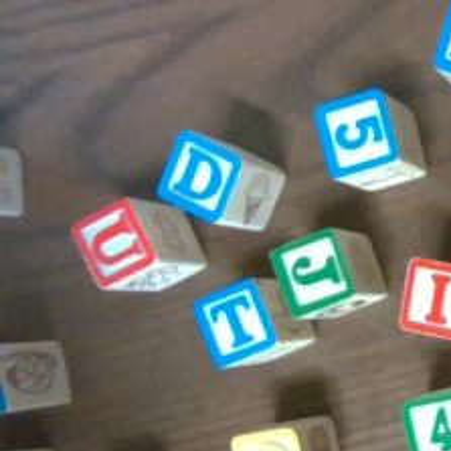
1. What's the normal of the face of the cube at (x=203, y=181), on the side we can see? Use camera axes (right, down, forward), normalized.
(-0.59, -0.08, -0.80)
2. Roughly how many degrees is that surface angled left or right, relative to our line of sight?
Left by 37°
